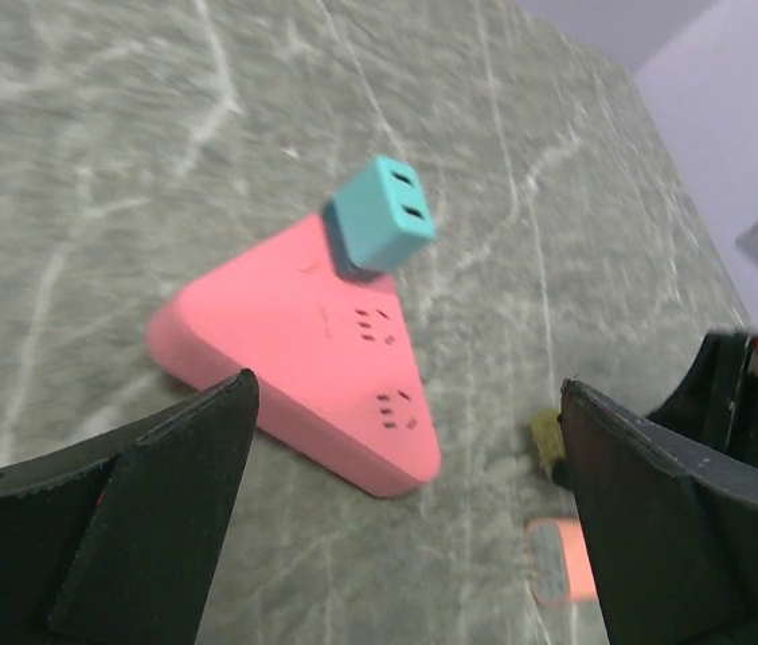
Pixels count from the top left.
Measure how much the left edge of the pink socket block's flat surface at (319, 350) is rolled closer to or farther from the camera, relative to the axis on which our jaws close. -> 46° closer
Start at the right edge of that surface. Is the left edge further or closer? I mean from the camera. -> closer
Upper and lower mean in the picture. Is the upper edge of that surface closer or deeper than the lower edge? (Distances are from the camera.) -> deeper
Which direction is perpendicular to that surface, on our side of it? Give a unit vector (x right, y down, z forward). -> (0.66, -0.40, -0.64)
